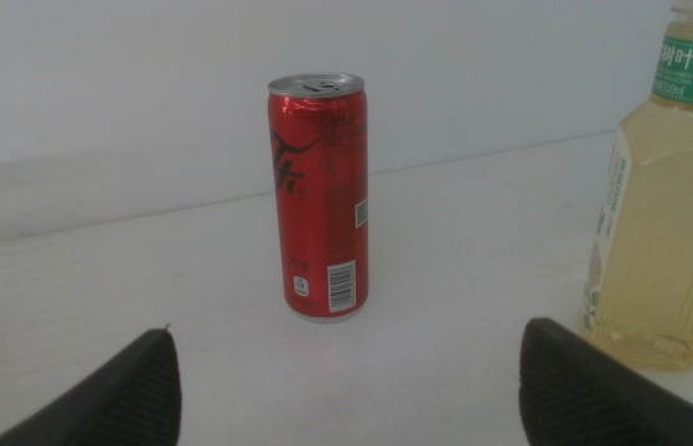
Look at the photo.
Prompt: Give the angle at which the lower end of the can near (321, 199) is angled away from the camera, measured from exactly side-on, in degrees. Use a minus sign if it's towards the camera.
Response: 28

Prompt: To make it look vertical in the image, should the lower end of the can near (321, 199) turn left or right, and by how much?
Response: Turn it 4° left.

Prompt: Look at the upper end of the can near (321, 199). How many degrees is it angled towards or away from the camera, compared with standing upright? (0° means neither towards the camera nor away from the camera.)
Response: 1° towards.

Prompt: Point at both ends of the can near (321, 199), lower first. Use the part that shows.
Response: (329, 322) and (313, 73)

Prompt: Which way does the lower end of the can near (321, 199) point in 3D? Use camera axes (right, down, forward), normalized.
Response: (0.03, 0.87, 0.48)

